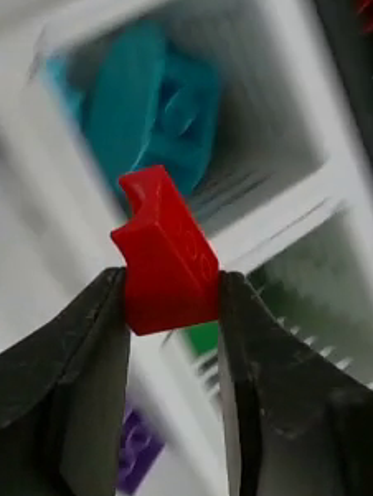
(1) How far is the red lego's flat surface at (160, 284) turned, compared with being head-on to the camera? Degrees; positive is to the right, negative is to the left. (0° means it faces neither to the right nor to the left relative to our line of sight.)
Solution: -6
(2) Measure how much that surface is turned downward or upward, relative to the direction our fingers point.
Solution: 30 deg up
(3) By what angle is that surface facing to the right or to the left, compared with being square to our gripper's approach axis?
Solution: 3 deg left
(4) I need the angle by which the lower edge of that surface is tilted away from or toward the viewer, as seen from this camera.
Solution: 27 deg away
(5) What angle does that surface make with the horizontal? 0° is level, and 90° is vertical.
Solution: 30 deg
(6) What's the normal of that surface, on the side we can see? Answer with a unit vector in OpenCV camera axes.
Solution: x=-0.05, y=0.41, z=-0.91
